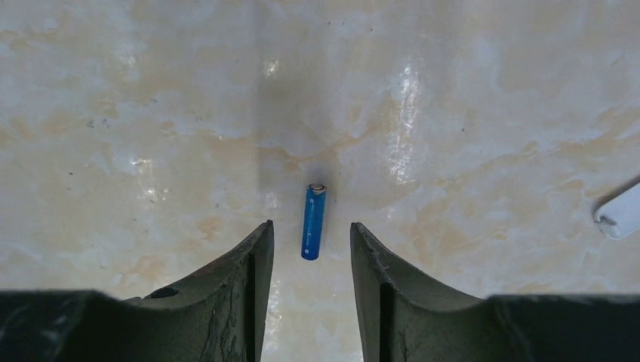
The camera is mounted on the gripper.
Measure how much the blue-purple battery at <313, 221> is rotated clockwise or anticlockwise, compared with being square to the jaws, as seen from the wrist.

6° clockwise

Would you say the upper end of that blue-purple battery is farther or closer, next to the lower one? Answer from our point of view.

Closer

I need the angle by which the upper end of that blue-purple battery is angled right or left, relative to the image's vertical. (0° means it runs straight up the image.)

6° right

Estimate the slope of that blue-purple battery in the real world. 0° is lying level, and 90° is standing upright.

0°

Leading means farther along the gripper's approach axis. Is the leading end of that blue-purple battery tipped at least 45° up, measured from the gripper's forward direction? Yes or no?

Yes

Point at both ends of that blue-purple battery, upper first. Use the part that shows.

<317, 184> and <308, 260>

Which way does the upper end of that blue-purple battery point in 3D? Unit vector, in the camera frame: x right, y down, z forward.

(0.10, -0.92, -0.37)

